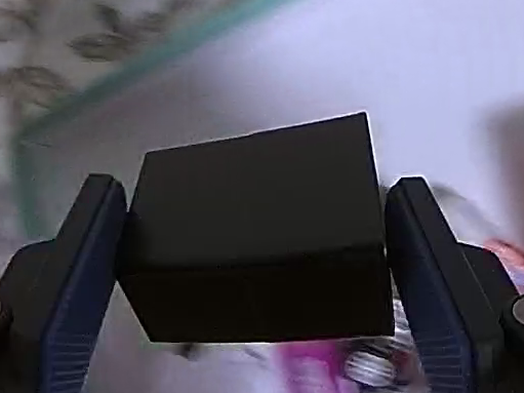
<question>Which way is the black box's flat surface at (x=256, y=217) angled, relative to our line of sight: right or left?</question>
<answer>left</answer>
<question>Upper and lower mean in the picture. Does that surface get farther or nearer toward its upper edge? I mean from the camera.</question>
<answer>farther</answer>
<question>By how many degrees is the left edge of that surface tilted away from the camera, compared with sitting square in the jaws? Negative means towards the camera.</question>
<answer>13</answer>
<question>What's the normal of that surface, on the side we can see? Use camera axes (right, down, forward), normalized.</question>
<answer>x=-0.21, y=-0.67, z=-0.72</answer>
